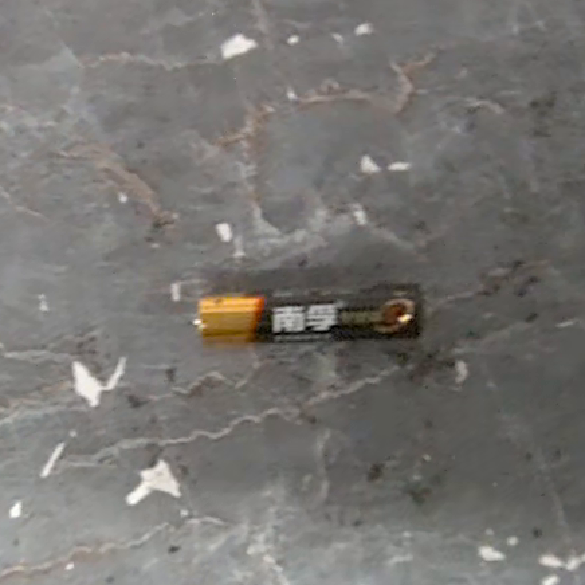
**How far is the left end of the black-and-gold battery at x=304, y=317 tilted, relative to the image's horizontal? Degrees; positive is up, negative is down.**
-1

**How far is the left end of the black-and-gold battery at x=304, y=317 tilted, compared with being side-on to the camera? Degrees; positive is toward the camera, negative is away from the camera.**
1

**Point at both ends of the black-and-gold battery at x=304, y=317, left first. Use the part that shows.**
x=195, y=318 and x=422, y=315

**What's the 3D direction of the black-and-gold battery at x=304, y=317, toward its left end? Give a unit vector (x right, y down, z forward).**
x=-1.00, y=0.01, z=0.00

